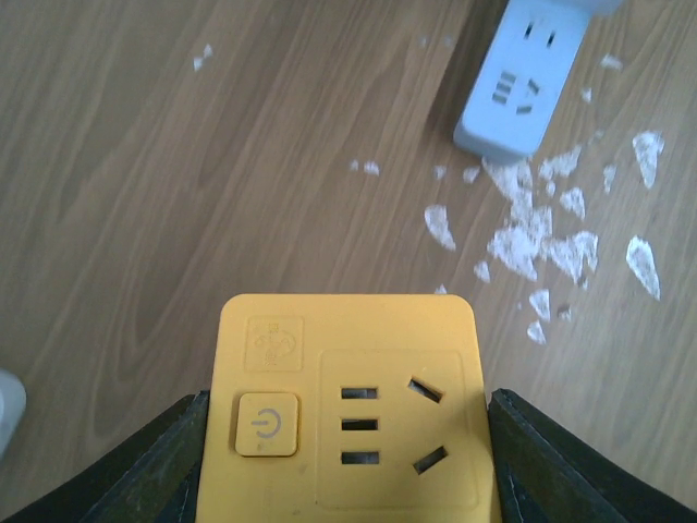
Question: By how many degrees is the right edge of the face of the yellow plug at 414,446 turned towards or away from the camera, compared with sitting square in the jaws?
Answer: 3 degrees away

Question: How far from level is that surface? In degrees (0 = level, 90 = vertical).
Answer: 24 degrees

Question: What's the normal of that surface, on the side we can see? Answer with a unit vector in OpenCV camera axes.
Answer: (0.04, -0.47, -0.88)

